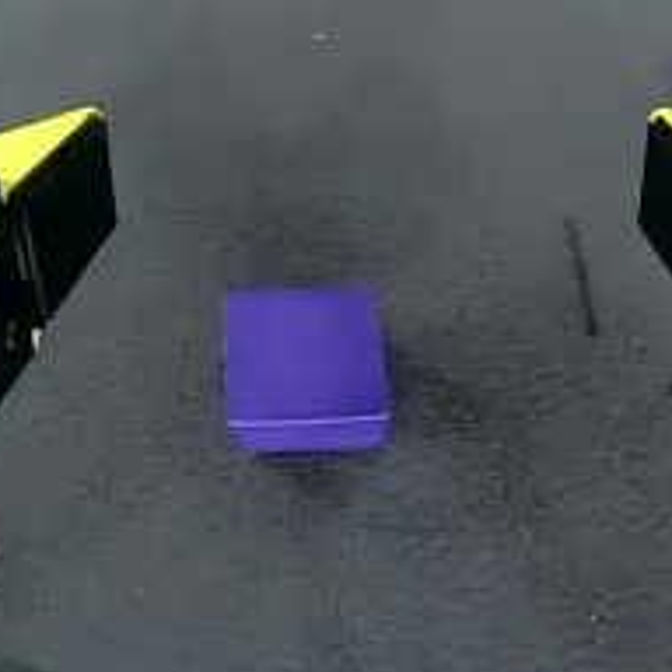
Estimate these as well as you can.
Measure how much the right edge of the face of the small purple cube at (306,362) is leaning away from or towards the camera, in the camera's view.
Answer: 2 degrees towards the camera
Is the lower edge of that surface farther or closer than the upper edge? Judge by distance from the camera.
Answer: closer
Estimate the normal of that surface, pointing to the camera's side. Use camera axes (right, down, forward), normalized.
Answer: [0.00, -0.33, -0.94]
